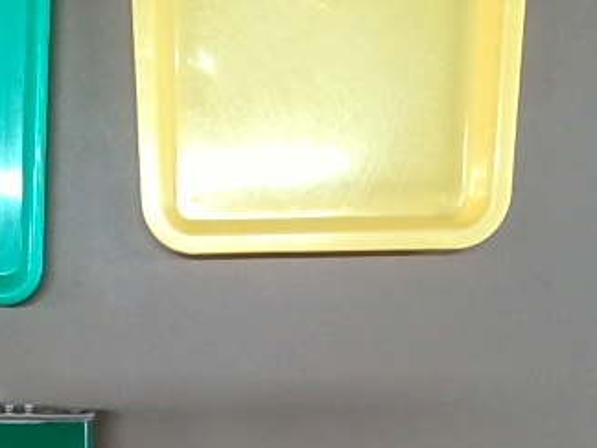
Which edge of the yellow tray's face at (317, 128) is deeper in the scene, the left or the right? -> The right edge
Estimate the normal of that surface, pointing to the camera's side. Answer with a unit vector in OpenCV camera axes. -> x=0.13, y=-0.05, z=-0.99
